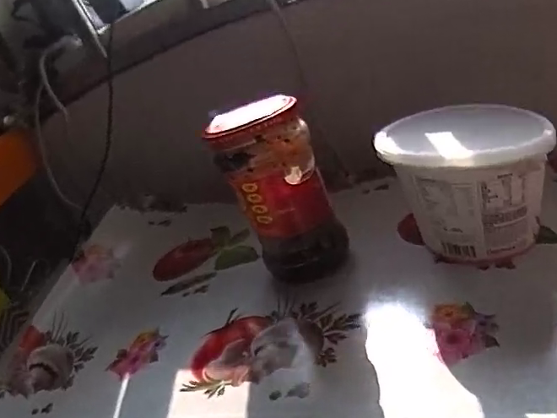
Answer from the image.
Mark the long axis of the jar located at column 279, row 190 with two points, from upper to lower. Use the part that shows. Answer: column 242, row 104 and column 316, row 279
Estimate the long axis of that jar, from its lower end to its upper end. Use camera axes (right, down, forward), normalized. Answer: [-0.35, -0.85, -0.39]
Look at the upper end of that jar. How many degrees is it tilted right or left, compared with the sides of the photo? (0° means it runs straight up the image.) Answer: 23° left.
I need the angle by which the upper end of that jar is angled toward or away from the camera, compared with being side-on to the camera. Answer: 22° toward.
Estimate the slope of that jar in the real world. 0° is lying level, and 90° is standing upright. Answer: 89°.
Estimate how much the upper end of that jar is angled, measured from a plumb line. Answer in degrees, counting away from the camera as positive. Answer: 0
